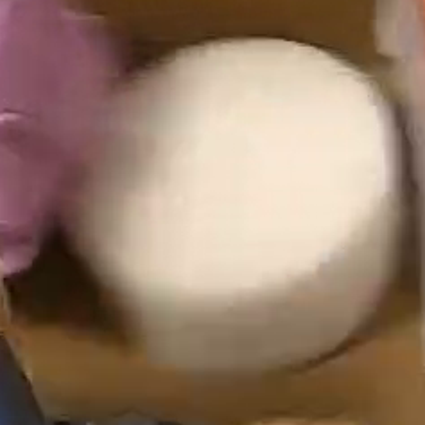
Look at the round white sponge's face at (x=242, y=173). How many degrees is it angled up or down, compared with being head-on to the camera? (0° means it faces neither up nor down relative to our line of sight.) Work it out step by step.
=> Normal (right, down, forward): (-0.18, -0.55, -0.81)
Result: 36° up
